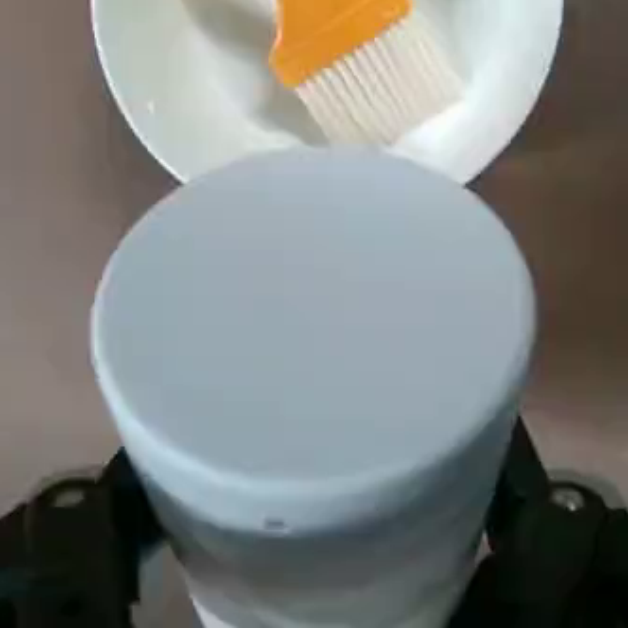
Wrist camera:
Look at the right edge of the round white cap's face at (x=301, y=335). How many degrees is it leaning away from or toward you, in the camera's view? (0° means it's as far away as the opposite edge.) toward by 4 degrees
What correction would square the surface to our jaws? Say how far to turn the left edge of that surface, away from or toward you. turn it away from me by 2 degrees
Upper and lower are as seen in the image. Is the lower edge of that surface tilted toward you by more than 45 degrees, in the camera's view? nope
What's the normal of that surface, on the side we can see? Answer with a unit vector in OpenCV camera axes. [-0.05, -0.55, -0.84]
